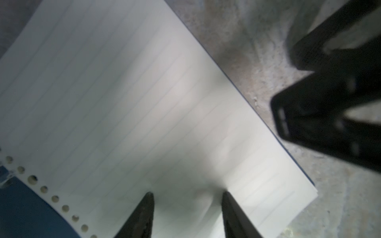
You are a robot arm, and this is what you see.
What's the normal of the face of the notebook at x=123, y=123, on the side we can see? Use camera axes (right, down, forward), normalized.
[0.01, 0.17, -0.99]
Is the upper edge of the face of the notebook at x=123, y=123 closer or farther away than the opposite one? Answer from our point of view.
Closer
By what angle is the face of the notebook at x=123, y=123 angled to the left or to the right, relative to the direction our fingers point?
Left by 1 degree
